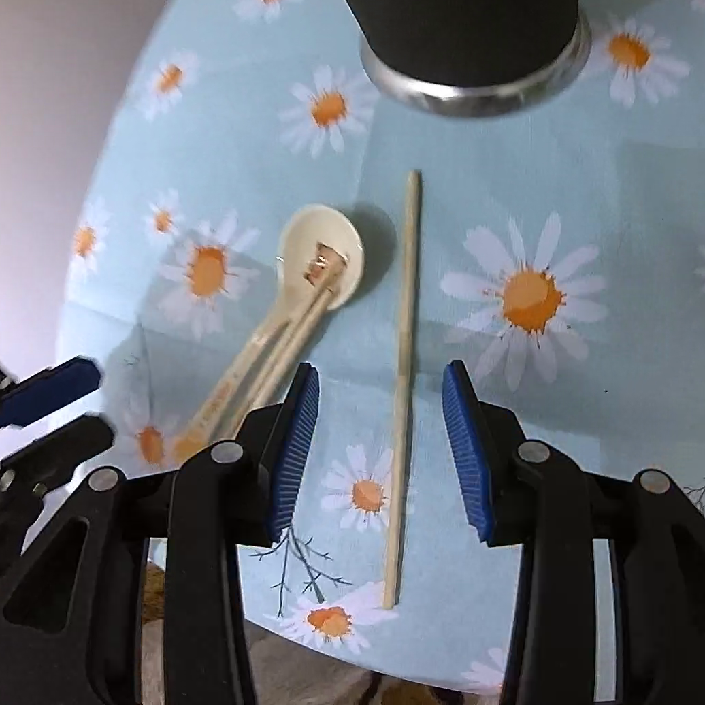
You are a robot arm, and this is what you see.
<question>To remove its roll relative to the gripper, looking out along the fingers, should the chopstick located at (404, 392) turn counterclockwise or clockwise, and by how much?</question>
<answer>turn it 3 degrees counterclockwise</answer>
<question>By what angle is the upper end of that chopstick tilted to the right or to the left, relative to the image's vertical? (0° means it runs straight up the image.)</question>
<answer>3 degrees to the right</answer>
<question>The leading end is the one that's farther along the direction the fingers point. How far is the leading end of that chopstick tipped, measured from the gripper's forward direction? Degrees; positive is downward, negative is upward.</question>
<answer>-65</answer>
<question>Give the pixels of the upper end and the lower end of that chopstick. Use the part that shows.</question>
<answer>(412, 170) and (389, 609)</answer>
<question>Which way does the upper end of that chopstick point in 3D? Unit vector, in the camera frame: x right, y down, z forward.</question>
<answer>[0.05, -1.00, -0.01]</answer>
